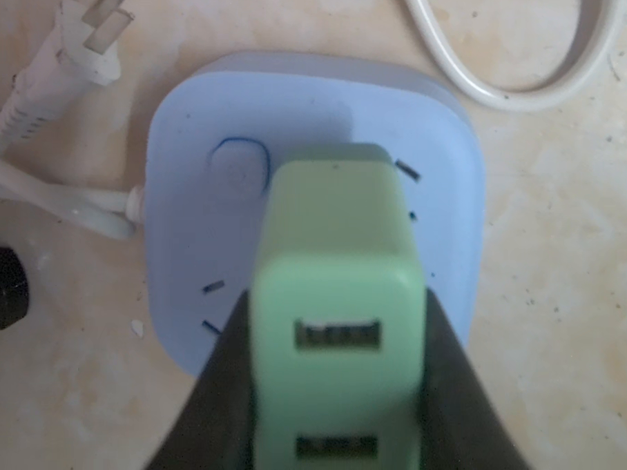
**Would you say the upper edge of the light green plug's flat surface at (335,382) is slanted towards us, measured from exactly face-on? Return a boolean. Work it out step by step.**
Normal (right, down, forward): x=-0.06, y=0.50, z=-0.86
Result: true

